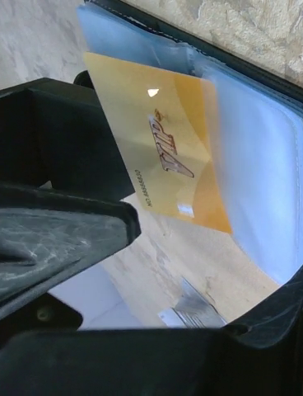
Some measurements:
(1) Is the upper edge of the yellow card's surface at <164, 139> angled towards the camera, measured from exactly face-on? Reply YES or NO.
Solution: YES
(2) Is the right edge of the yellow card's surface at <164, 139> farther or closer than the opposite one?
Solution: closer
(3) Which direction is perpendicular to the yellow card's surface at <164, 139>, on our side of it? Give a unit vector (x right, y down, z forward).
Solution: x=-0.52, y=0.62, z=-0.58
